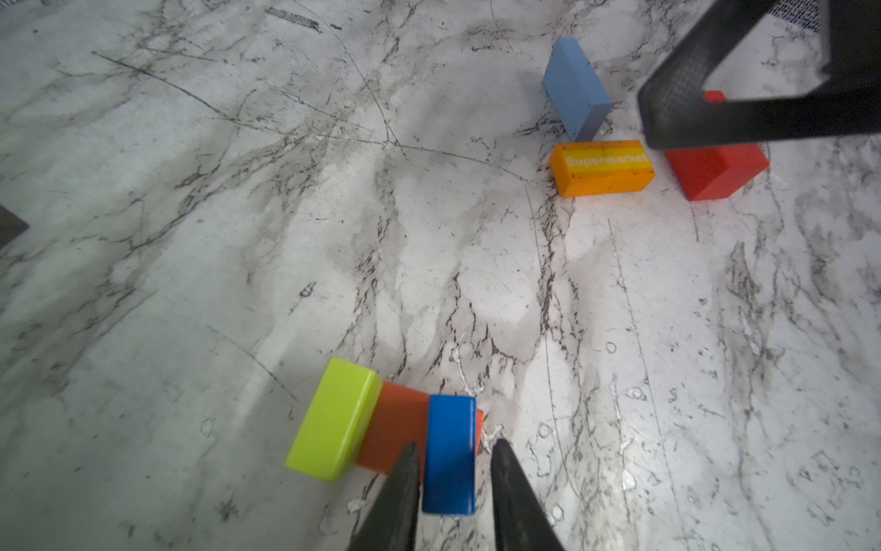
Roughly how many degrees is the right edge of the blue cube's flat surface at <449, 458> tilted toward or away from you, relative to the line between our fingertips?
Away by 1°
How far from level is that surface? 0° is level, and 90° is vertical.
4°
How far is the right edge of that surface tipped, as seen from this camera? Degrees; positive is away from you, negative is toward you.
1
